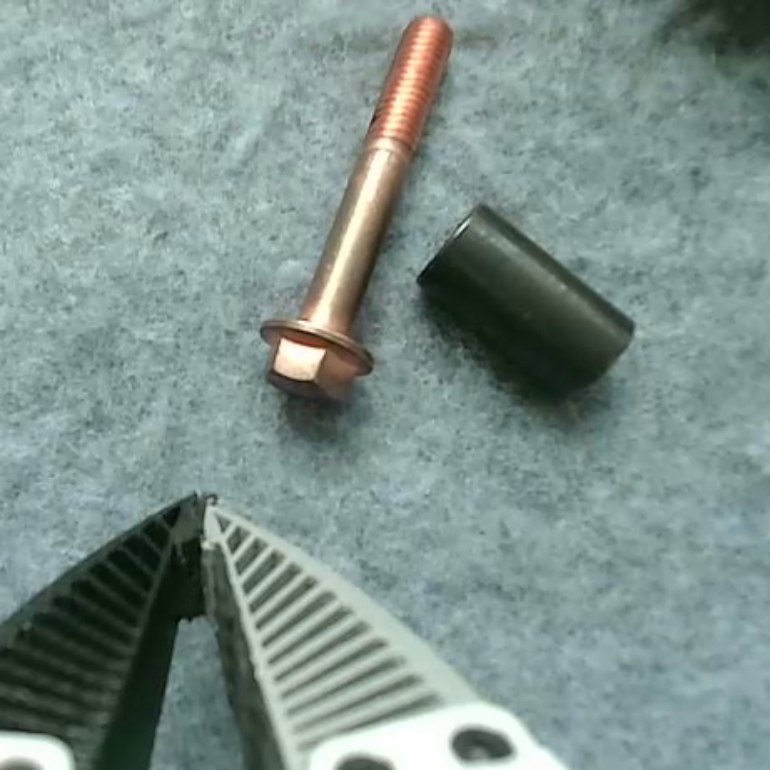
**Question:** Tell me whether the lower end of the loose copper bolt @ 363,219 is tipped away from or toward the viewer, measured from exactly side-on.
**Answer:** Toward

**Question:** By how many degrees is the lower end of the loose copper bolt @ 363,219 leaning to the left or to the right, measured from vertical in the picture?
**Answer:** Left by 20°

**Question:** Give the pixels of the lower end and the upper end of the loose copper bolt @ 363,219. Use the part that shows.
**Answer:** 299,394 and 436,17

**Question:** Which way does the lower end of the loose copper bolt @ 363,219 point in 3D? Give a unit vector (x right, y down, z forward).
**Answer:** [-0.30, 0.91, -0.29]

